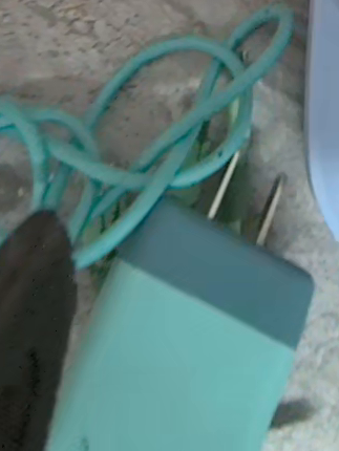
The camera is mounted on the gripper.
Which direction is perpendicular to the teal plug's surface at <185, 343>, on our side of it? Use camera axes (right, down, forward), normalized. (0.06, 0.07, -1.00)
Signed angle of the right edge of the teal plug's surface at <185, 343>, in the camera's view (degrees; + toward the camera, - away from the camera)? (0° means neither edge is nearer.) -5
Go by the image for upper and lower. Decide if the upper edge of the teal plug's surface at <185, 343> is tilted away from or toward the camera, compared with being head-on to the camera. Toward.
